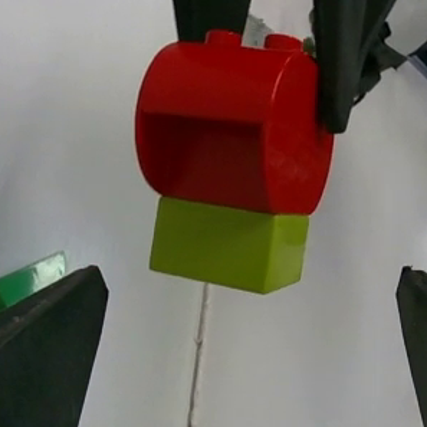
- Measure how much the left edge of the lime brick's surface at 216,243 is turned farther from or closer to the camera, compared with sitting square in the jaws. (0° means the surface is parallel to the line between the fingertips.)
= 10 deg farther from the camera
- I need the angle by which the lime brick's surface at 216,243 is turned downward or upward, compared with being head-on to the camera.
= 7 deg downward
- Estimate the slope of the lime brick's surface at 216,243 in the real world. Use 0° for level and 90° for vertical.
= 61 deg
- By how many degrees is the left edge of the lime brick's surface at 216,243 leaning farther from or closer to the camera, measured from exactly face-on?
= 15 deg farther from the camera
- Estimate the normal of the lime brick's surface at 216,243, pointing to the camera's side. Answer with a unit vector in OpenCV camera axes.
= [-0.27, 0.07, -0.96]
